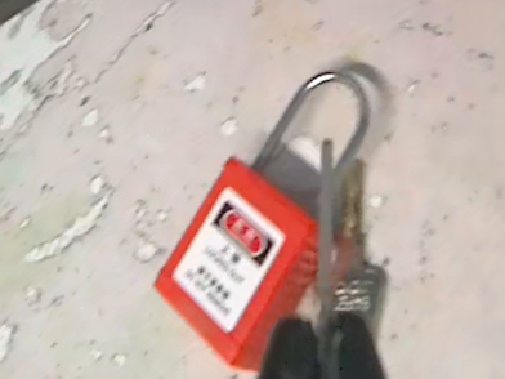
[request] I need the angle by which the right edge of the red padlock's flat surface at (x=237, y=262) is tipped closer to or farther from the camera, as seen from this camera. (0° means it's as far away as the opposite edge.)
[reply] closer to the camera by 29°
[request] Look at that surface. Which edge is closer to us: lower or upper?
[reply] the lower edge
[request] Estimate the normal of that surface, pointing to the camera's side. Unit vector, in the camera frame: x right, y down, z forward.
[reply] [-0.47, -0.21, -0.86]
